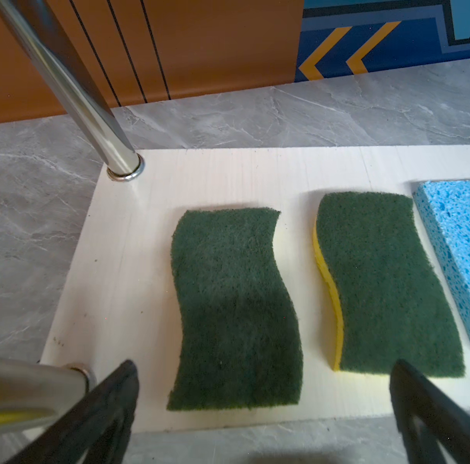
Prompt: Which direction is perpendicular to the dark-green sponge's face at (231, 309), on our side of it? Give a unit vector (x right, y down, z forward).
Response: (-0.09, -0.47, -0.88)

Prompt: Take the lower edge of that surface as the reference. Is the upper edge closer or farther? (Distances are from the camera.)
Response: Farther

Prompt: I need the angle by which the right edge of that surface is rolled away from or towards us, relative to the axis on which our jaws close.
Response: 0°

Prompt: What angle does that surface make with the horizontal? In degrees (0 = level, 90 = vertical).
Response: 1°

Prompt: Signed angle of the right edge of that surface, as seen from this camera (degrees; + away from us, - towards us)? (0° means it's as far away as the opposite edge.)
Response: -6

